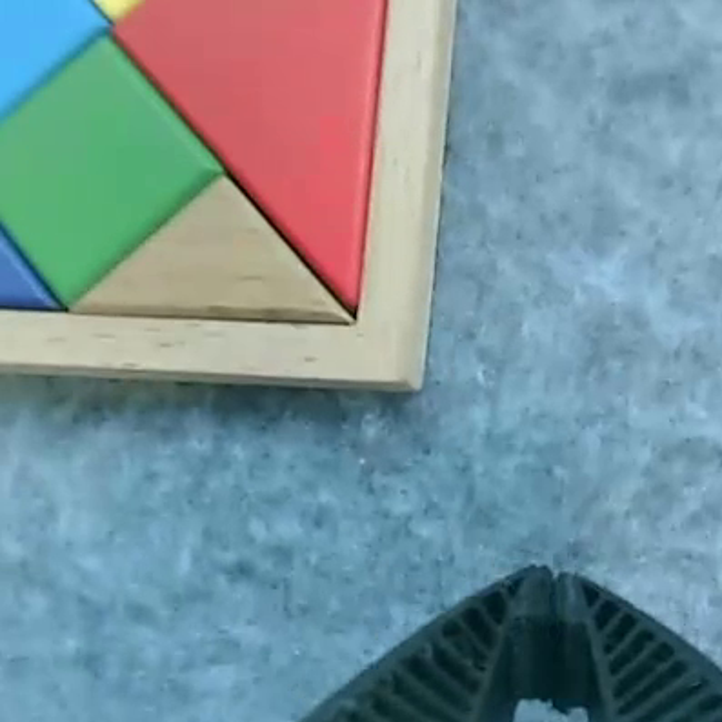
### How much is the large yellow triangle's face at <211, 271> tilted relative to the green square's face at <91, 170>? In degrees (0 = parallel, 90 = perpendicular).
0 deg

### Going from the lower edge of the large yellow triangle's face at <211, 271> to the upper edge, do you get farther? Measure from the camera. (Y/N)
Y

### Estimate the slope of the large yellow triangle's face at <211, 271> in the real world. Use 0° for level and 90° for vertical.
2 deg

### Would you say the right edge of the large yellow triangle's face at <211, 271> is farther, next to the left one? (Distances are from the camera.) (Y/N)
N

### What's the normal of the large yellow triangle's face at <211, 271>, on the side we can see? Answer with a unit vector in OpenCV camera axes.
x=-0.34, y=-0.19, z=-0.92

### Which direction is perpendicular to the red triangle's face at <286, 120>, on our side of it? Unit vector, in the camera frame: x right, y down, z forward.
x=-0.33, y=-0.20, z=-0.92

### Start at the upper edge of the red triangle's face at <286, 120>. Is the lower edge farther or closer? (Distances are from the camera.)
closer

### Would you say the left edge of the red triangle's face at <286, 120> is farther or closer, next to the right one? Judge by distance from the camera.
farther

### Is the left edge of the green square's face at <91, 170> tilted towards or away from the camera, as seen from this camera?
away

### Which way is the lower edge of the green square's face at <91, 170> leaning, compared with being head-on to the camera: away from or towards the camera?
towards

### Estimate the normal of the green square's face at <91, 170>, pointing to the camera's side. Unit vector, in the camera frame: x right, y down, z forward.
x=-0.35, y=-0.19, z=-0.92

